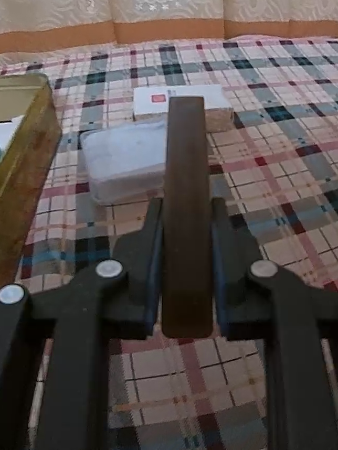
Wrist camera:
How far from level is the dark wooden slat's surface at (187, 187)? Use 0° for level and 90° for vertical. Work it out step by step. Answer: Normal (right, down, forward): x=-0.01, y=-0.41, z=-0.91
Up: x=-0.03, y=-0.59, z=-0.80
Result: 12°
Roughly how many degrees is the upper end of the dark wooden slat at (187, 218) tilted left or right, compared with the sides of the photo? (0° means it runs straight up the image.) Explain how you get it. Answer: Ends: upper (187, 97); lower (186, 338)
Result: 0°
